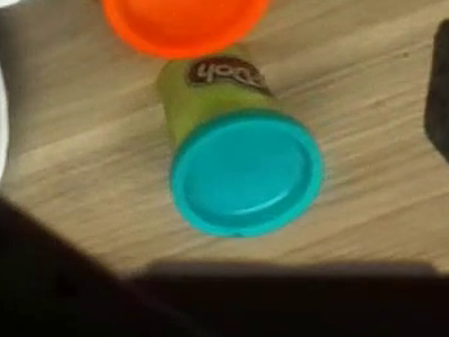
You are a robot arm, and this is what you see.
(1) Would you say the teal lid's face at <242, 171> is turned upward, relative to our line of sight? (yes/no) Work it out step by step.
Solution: Normal (right, down, forward): [0.24, 0.65, -0.72]
Result: no
